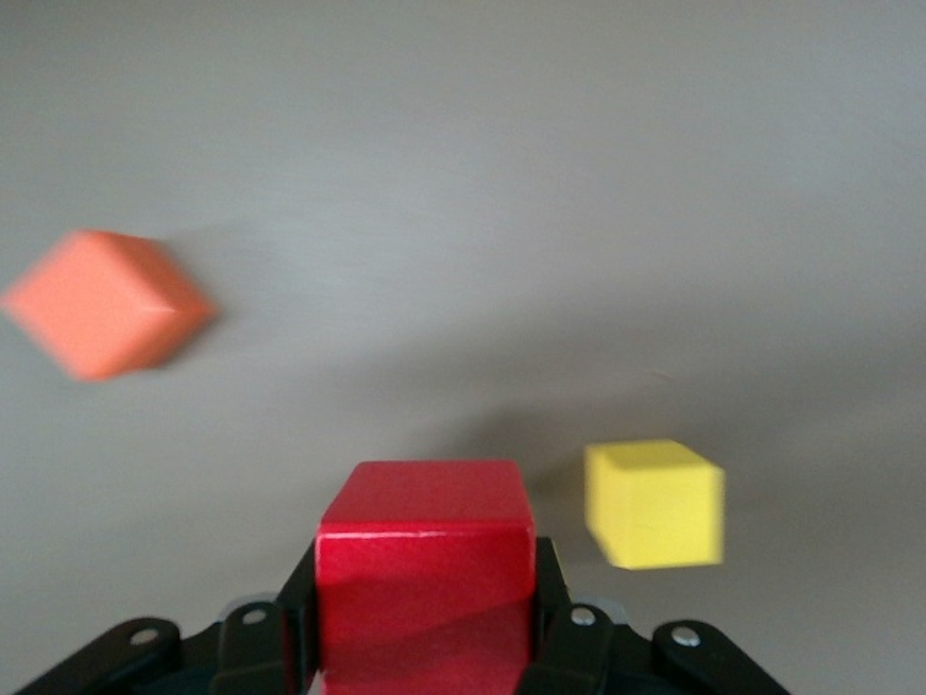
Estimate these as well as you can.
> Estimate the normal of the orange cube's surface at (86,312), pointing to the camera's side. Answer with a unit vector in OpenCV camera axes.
(0.06, 0.09, -0.99)
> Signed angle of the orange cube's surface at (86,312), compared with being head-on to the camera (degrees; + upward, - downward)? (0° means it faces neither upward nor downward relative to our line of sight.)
-2
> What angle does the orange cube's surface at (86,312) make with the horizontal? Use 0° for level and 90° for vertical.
2 degrees
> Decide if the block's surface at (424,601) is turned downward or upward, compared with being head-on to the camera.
downward
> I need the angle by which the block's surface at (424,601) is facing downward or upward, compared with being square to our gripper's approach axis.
downward by 3 degrees
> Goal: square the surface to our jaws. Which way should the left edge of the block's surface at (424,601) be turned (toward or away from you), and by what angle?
0 degrees
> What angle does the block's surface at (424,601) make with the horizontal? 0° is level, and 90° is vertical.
3 degrees
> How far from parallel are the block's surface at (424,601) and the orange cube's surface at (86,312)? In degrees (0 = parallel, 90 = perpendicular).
5 degrees
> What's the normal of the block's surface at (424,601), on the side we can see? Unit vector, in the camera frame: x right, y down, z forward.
(-0.01, 0.12, -0.99)
